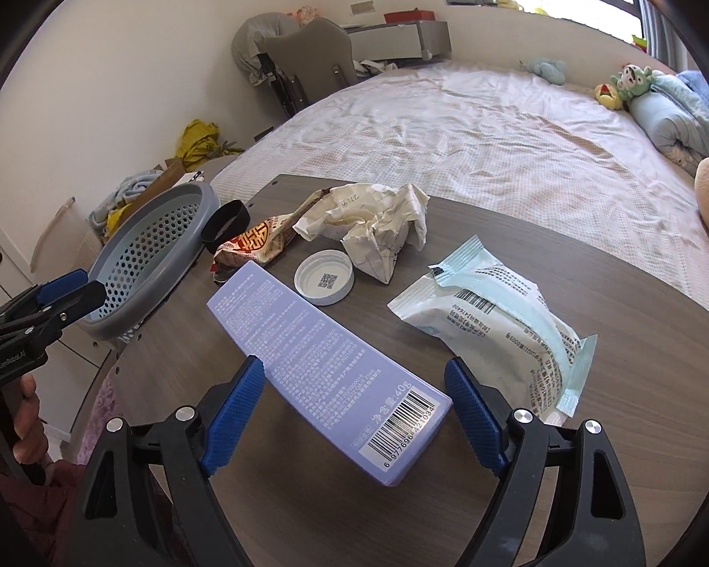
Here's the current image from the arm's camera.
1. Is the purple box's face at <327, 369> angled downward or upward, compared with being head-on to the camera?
Up.
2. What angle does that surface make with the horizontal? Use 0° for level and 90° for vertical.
1°.
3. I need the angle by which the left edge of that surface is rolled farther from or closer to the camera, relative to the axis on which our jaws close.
14° farther.
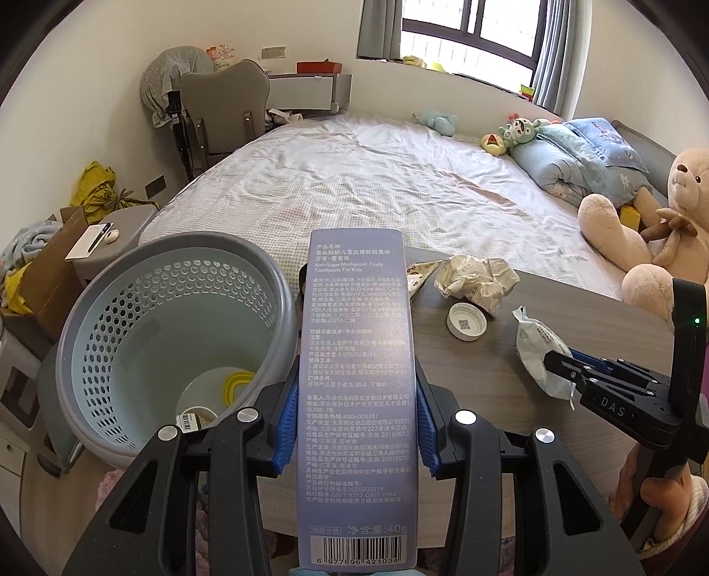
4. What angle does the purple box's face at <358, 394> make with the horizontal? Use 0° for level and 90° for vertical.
16°.
